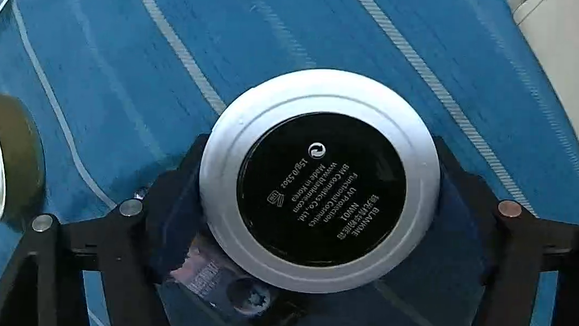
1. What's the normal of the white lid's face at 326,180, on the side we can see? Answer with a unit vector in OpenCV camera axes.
x=-0.08, y=0.15, z=-0.98
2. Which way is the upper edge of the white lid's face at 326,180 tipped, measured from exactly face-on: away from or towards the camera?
towards
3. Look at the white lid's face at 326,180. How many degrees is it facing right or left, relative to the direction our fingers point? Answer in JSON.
{"direction": "none", "degrees": 0}
